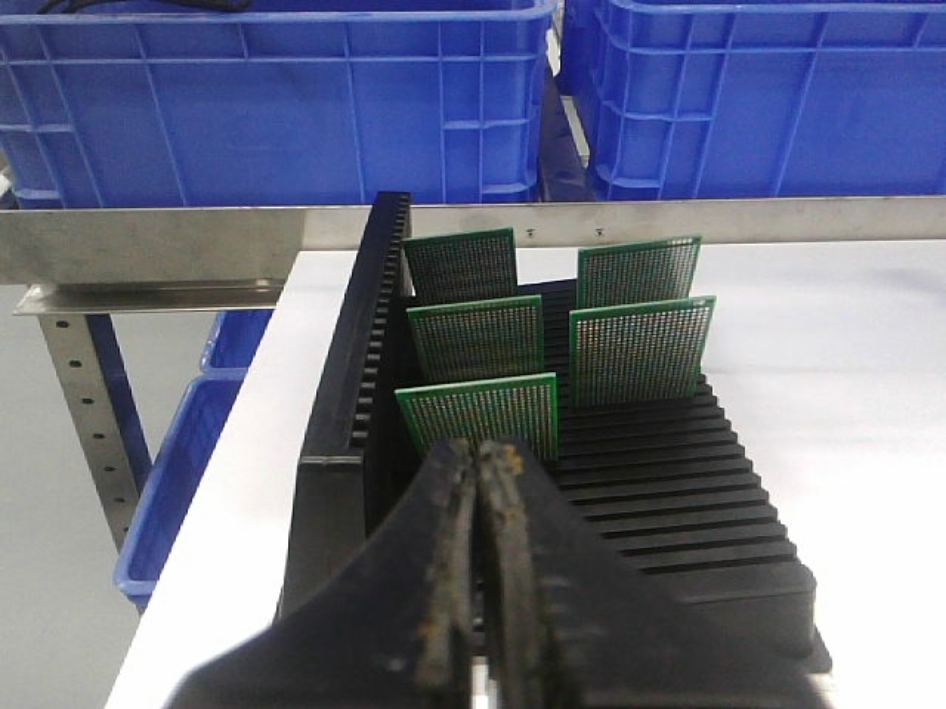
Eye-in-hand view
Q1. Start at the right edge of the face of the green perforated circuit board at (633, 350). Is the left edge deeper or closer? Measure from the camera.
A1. closer

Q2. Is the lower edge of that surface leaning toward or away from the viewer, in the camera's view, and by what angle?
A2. away by 54 degrees

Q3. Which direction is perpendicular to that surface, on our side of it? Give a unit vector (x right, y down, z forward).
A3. [0.10, 0.79, -0.61]

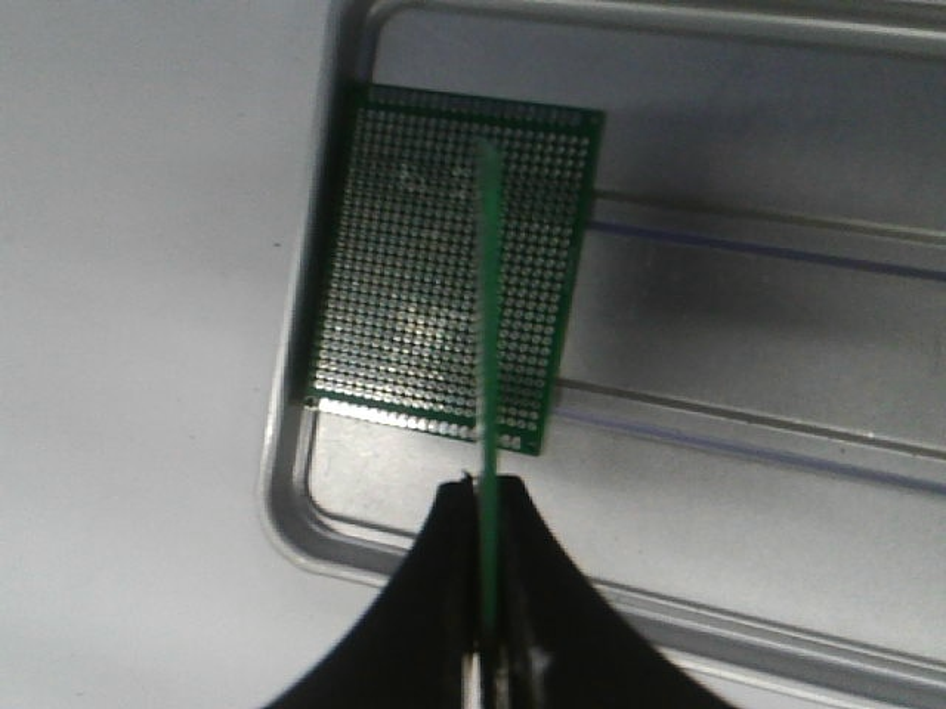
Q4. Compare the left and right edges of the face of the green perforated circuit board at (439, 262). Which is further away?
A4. left

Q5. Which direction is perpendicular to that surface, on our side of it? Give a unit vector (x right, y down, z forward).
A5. [-0.19, 0.08, -0.98]

